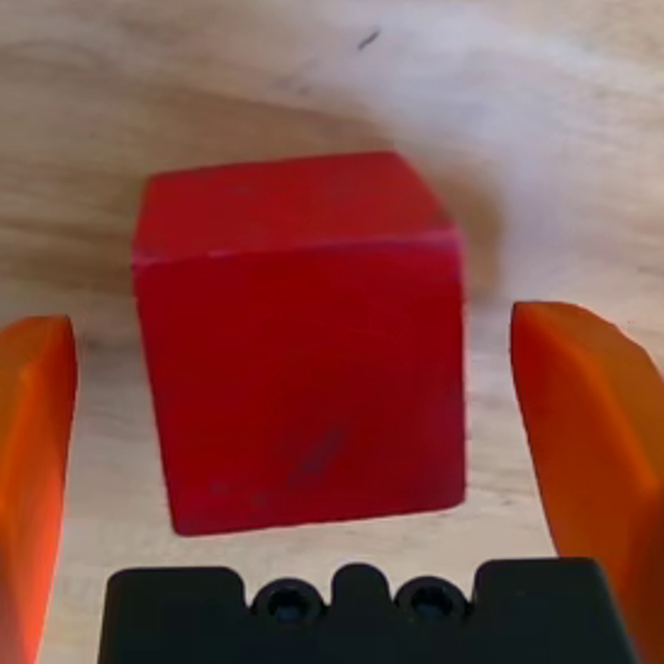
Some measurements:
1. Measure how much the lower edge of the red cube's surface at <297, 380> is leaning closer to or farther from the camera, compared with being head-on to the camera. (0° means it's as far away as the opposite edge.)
26 deg farther from the camera
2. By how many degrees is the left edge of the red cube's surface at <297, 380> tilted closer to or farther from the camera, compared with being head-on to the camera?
6 deg closer to the camera
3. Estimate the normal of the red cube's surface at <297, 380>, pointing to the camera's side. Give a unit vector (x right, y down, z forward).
x=0.13, y=0.39, z=-0.91
